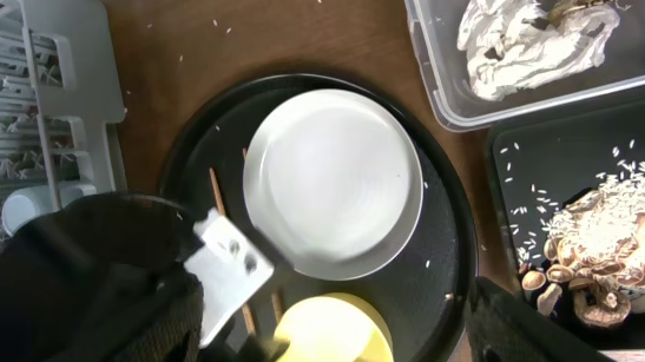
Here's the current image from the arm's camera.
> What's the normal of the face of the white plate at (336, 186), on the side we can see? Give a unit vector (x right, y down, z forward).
x=-0.36, y=0.11, z=-0.93
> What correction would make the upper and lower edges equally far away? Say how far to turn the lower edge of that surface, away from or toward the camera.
Turn it 8° toward the camera
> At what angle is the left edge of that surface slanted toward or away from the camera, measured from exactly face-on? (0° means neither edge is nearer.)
19° away
